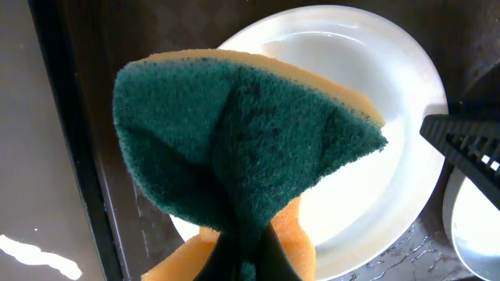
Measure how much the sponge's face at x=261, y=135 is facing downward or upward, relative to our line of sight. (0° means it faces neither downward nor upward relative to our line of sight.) 12° down.
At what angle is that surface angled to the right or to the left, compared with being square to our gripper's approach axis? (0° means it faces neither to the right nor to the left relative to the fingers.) 3° left.
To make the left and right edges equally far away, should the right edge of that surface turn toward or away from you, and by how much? Turn it 1° away from me.
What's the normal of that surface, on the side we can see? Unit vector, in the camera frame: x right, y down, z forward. (-0.06, 0.22, -0.97)
